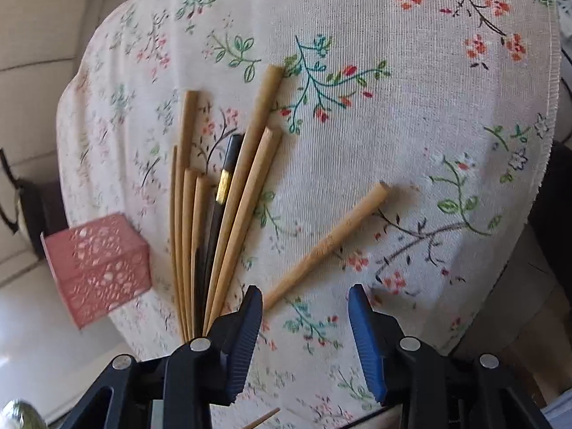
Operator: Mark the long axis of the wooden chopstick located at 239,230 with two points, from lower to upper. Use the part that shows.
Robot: 210,333 and 274,129
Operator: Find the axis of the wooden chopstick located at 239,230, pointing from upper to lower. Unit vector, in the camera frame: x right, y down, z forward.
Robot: x=-0.34, y=0.78, z=0.52
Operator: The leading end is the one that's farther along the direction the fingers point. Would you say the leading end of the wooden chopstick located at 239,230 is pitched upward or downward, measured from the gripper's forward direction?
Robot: Down
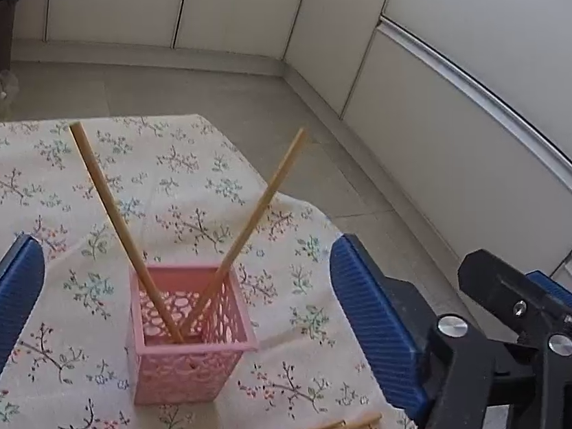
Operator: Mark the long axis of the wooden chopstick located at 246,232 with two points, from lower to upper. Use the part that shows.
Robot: 183,331 and 305,129
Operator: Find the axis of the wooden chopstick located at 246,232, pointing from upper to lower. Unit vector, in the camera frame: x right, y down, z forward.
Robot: x=-0.50, y=0.86, z=-0.02
